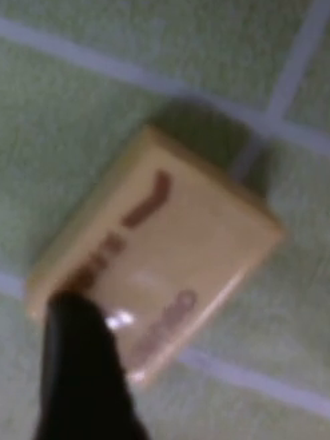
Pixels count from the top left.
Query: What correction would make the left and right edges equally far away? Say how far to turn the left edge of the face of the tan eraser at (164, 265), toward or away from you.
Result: turn it away from me by 4°
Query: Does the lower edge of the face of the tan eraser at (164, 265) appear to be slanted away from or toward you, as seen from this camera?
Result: away from me
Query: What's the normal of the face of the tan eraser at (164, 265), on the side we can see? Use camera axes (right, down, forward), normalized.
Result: [0.06, 0.38, -0.92]
